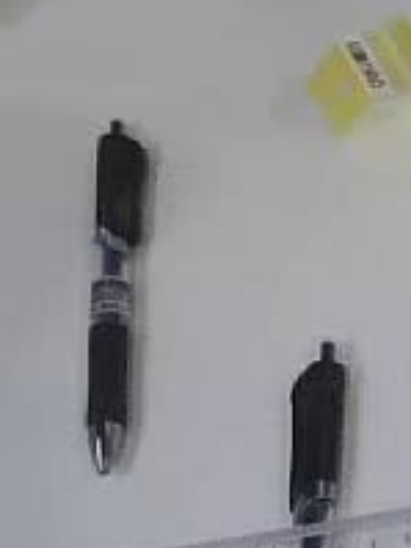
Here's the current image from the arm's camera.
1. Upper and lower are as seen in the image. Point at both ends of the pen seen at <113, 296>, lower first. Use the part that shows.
<101, 472> and <125, 123>
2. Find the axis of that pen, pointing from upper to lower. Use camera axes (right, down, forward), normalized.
(-0.02, 0.80, -0.61)
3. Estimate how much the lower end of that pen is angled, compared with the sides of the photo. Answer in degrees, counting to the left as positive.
4
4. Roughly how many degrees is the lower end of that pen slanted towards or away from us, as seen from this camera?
Towards by 37°
